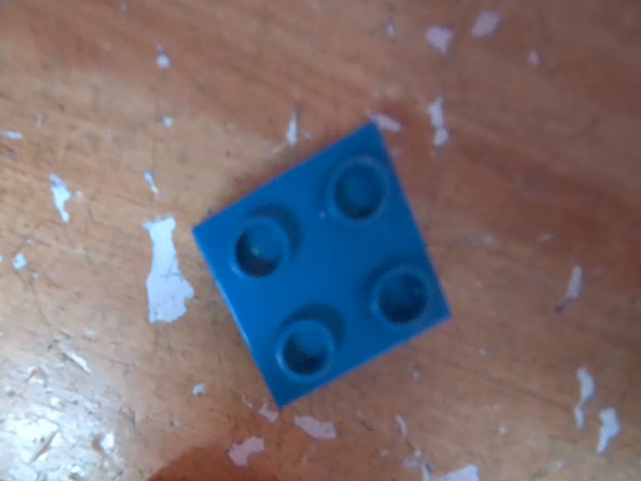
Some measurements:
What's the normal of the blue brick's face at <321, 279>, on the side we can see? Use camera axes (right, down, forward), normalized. (0.26, -0.02, -0.97)
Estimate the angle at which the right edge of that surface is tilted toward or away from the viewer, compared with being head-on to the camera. 15° away from the viewer
